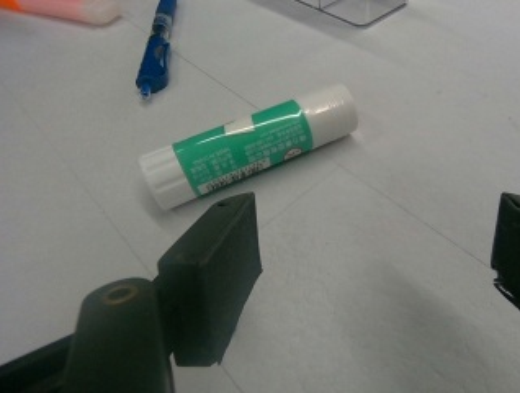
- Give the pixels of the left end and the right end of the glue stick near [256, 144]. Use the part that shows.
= [149, 187] and [354, 105]
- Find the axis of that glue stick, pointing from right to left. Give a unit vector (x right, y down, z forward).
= [-0.90, 0.42, -0.10]
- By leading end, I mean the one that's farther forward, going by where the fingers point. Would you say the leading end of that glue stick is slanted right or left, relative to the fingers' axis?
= right
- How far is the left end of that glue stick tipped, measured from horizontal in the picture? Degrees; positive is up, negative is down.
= -22
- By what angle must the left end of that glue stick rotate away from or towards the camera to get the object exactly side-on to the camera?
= turn it away from the camera by 9 degrees
